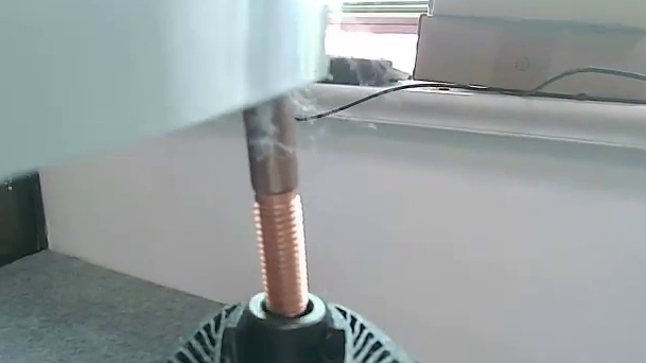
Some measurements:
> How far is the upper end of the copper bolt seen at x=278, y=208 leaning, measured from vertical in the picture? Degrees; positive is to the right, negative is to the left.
-6
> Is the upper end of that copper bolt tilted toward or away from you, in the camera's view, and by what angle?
23 degrees toward
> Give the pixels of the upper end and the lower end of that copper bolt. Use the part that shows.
x=267, y=99 and x=288, y=316
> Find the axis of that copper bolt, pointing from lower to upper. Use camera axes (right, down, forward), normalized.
x=-0.05, y=-0.94, z=-0.32
